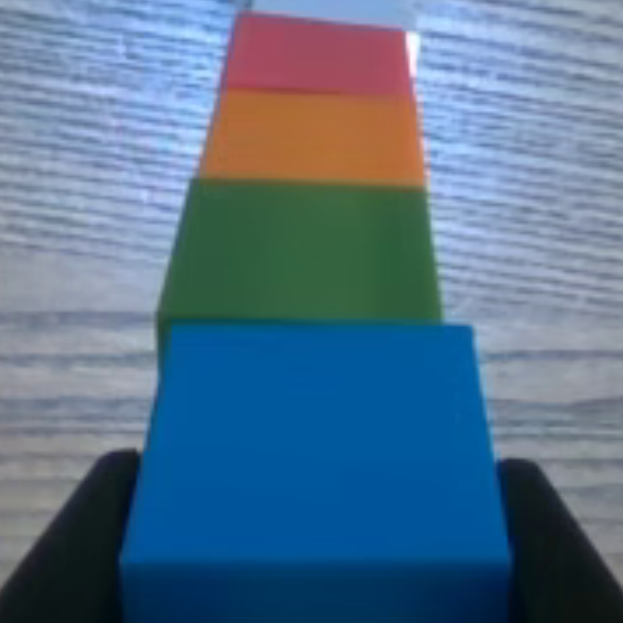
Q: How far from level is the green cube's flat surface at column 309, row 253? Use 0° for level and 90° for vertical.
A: 83°
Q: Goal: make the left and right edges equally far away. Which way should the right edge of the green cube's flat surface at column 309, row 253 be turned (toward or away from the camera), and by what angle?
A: Turn it toward the camera by 7°
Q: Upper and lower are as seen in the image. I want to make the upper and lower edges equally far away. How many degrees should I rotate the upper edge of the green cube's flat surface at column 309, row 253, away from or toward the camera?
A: Turn it toward the camera by 53°
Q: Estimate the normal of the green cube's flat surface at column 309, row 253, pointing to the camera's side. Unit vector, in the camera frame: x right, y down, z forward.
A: [0.08, -0.76, -0.64]
